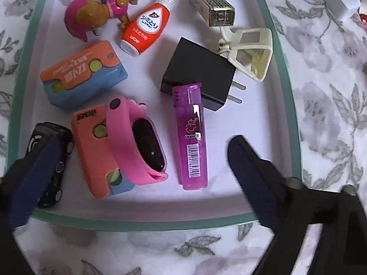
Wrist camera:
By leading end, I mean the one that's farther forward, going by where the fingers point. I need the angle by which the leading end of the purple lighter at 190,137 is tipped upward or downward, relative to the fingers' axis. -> up by 74°
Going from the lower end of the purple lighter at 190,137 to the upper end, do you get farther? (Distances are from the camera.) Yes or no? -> no
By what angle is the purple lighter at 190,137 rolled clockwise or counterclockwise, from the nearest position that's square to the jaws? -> CCW by 7°
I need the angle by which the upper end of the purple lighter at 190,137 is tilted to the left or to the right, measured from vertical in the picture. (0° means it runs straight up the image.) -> left by 4°
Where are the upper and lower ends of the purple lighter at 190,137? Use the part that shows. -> 185,83 and 193,190
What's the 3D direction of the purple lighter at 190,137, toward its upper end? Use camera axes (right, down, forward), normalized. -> [-0.09, -0.96, -0.27]
